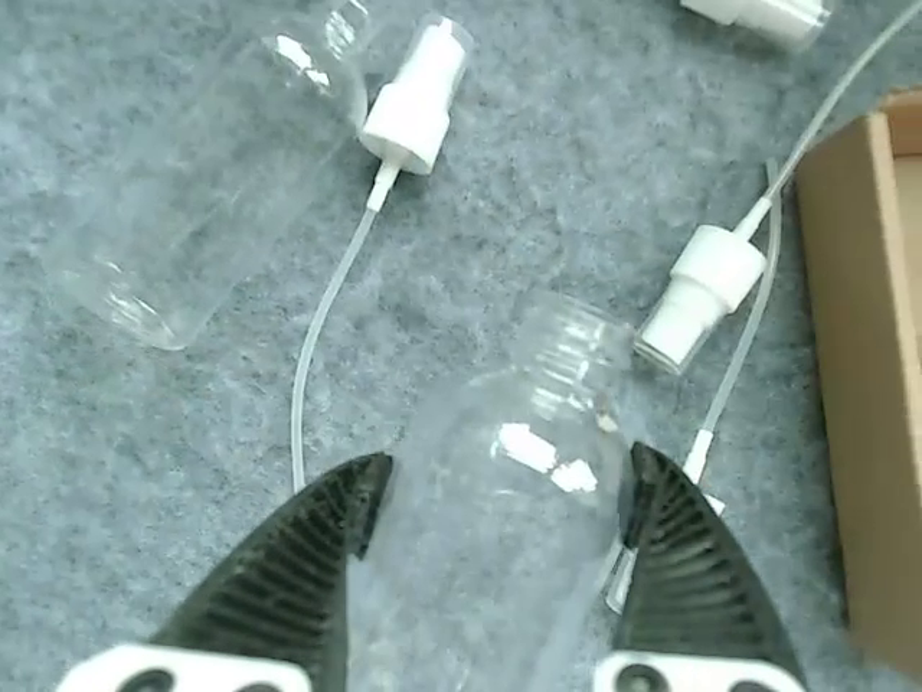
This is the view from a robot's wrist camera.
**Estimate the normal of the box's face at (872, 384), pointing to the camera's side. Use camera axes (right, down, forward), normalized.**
x=-1.00, y=0.07, z=-0.01

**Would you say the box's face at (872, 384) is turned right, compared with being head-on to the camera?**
no

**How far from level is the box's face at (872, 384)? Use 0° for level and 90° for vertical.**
90 deg

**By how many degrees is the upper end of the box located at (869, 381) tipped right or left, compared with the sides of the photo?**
3 deg left

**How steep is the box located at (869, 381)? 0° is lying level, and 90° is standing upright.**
3 deg

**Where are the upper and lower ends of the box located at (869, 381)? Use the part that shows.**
(851, 102) and (883, 674)

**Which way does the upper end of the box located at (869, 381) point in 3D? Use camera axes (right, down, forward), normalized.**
x=-0.05, y=-1.00, z=0.02

